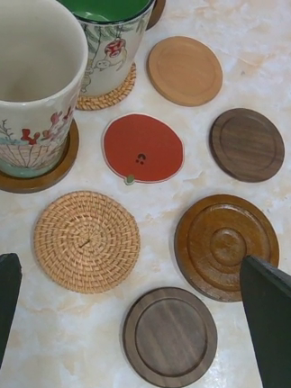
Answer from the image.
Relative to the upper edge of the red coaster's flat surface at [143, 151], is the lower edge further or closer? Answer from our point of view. Closer.
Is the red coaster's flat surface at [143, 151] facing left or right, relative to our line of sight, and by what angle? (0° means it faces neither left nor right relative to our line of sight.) Right by 15 degrees.
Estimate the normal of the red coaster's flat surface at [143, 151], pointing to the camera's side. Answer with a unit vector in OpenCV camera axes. [0.24, -0.33, -0.91]
